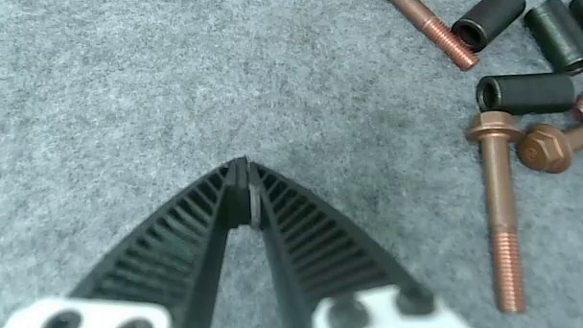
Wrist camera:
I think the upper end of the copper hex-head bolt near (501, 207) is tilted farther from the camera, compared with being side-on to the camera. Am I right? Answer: Yes.
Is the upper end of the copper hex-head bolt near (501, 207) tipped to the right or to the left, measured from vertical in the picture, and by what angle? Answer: To the left by 6 degrees.
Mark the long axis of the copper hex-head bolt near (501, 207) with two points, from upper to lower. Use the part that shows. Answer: (490, 111) and (512, 313)
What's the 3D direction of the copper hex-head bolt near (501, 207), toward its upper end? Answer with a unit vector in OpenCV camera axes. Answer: x=0.09, y=-0.96, z=0.28
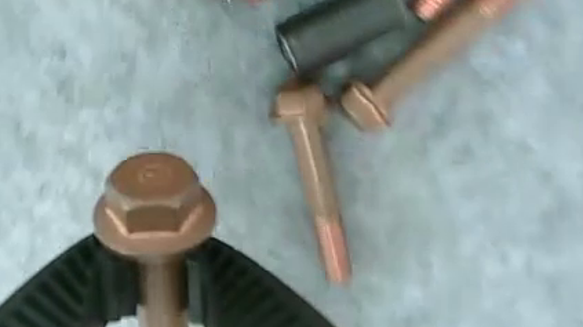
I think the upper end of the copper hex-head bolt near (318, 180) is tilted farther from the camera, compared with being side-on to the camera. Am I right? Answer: No.
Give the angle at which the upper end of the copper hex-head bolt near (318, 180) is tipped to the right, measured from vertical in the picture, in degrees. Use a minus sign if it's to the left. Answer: -13
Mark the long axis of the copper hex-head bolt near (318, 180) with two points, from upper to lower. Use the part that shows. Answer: (296, 81) and (341, 283)
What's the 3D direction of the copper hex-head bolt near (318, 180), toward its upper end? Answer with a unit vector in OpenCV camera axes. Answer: x=-0.20, y=-0.84, z=-0.50
